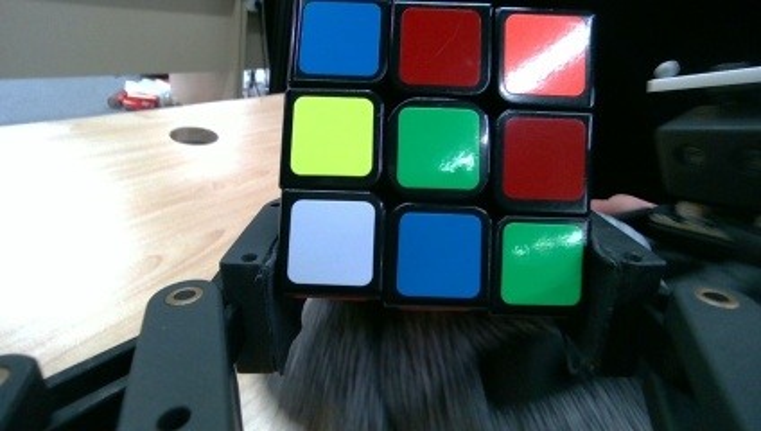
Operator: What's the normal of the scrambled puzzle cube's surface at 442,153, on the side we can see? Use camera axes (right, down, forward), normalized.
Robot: [-0.04, -0.01, -1.00]
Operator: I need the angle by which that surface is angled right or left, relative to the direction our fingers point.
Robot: 3° left.
